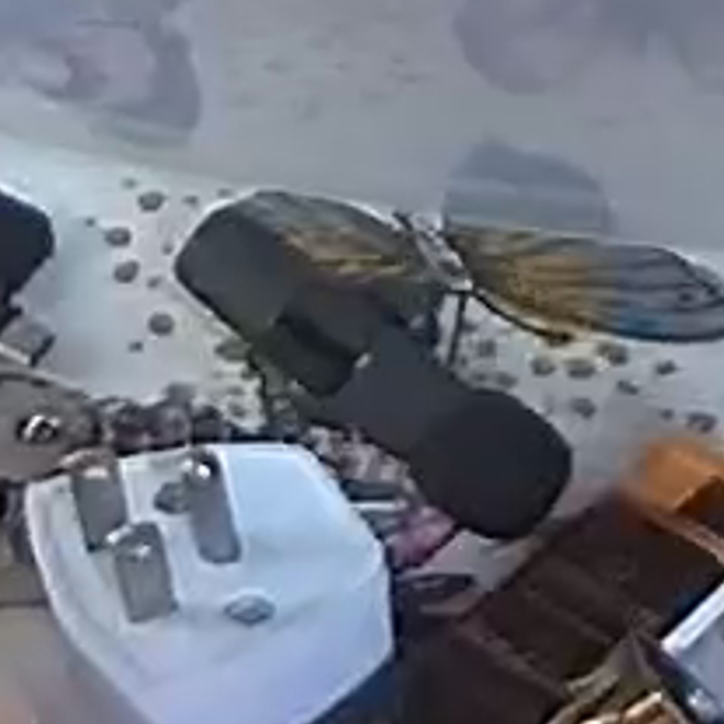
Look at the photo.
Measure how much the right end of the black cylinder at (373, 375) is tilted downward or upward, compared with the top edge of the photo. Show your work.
Ends: right (557, 510); left (195, 232)
Result: down by 37 deg

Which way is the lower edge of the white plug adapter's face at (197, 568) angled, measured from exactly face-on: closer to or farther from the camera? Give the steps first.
Normal (right, down, forward): [-0.05, -0.66, -0.75]
Result: closer

